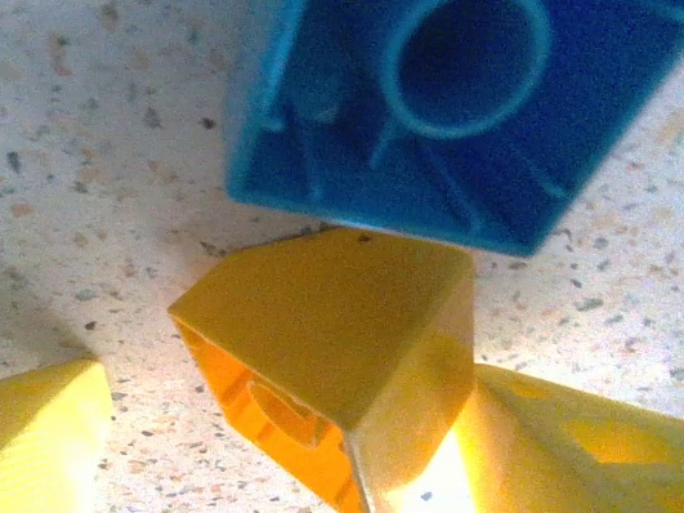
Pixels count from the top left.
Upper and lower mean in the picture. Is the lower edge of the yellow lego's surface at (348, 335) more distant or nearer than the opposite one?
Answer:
nearer
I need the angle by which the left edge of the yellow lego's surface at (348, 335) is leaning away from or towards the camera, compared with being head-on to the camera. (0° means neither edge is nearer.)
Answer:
5 degrees away from the camera
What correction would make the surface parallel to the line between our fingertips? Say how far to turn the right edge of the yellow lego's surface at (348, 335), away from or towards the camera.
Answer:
turn it 10 degrees away from the camera
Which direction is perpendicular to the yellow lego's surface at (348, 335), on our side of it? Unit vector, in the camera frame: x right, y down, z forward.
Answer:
[-0.09, -0.62, -0.78]
